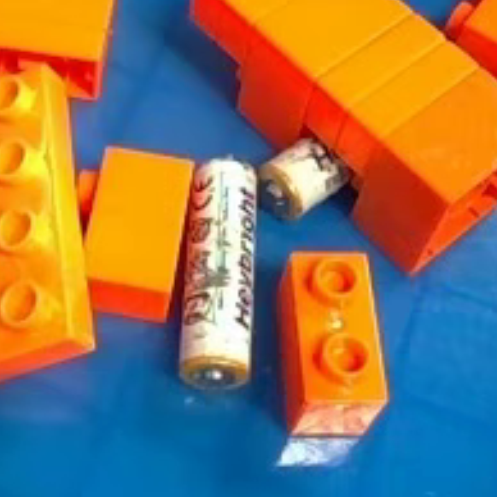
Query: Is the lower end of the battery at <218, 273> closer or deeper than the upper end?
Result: closer
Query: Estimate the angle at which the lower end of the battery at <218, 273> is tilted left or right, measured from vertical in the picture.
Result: left by 2 deg
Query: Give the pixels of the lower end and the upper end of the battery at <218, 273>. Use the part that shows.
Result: <214, 388> and <222, 159>
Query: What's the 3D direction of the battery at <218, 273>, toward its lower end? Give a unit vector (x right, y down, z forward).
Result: [-0.02, 0.87, -0.49]
